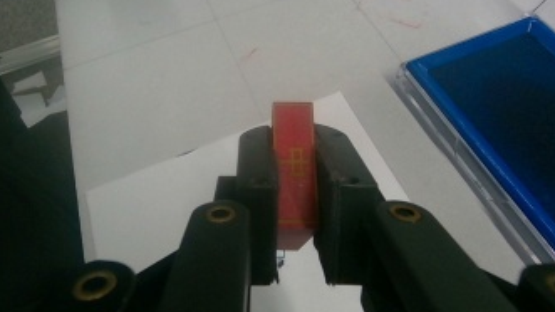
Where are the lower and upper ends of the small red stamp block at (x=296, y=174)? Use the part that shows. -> (x=299, y=249) and (x=293, y=102)
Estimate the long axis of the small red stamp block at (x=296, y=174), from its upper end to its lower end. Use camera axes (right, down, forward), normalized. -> [0.01, 0.92, -0.39]
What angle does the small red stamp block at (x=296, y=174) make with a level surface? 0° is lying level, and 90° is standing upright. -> 4 degrees.
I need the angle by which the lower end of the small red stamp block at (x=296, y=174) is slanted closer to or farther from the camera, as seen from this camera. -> 21 degrees closer.
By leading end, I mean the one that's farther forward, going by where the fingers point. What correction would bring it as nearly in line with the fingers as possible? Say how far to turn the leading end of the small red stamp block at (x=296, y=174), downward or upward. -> Turn it 47 degrees down.
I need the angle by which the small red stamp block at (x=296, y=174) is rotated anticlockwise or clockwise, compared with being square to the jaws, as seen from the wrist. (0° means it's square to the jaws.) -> 0 degrees.
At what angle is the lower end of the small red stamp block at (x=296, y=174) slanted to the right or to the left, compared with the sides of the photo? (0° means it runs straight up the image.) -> 2 degrees right.
